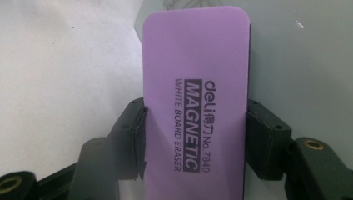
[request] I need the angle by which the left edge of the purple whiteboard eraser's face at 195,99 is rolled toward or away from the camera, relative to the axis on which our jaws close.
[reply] 6° away
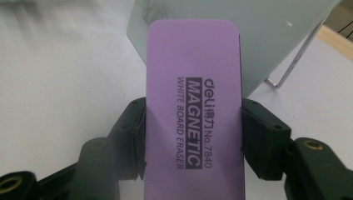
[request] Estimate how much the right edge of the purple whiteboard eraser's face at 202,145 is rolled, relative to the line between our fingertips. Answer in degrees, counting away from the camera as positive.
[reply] -1
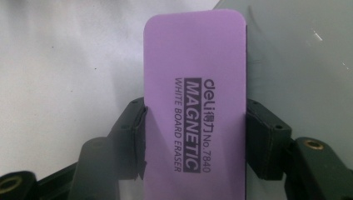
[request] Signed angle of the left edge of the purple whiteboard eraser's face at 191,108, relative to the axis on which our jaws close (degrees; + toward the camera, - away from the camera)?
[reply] -9
